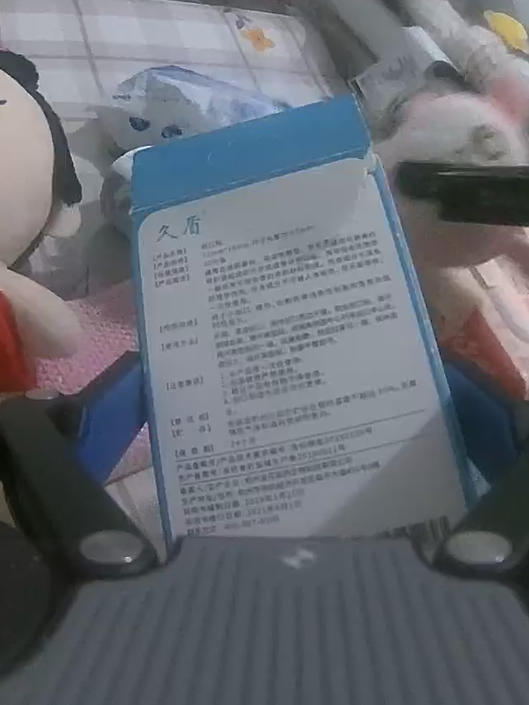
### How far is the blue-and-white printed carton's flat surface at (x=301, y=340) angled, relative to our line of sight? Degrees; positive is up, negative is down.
16

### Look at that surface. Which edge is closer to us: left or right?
Right.

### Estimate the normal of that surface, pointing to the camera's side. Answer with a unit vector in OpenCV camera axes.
(-0.20, -0.26, -0.94)

